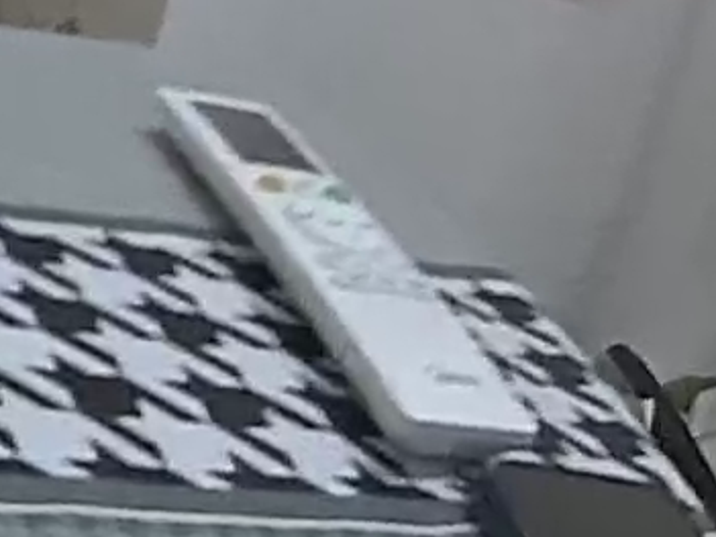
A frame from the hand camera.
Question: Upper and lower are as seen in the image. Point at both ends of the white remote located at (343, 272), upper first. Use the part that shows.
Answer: (170, 76) and (498, 480)

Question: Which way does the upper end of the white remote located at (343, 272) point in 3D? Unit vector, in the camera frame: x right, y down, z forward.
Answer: [-0.47, -0.52, 0.71]

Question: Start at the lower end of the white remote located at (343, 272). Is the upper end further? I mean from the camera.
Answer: yes

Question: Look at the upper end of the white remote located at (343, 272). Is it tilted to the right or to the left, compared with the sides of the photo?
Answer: to the left

